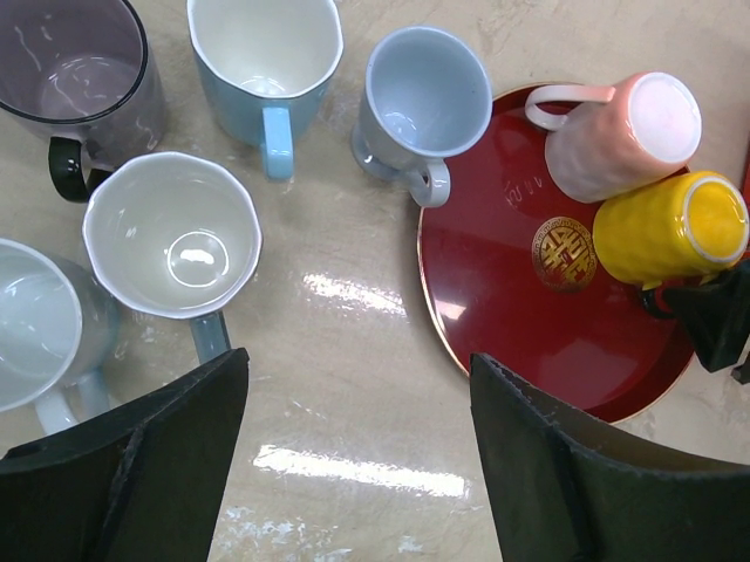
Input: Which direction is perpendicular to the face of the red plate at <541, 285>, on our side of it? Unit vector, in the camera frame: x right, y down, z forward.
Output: x=0.25, y=-0.09, z=-0.96
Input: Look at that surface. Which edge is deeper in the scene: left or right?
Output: right
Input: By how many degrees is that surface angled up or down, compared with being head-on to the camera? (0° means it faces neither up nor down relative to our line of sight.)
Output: 5 degrees up
